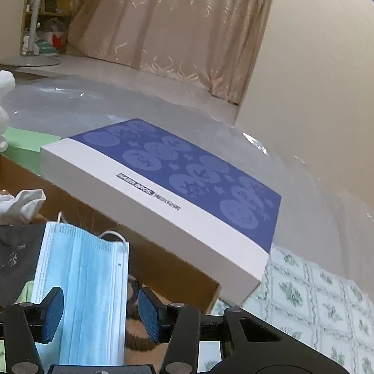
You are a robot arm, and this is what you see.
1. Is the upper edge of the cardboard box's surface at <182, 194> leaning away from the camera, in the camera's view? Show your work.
Normal (right, down, forward): x=0.34, y=-0.82, z=-0.47
Result: yes
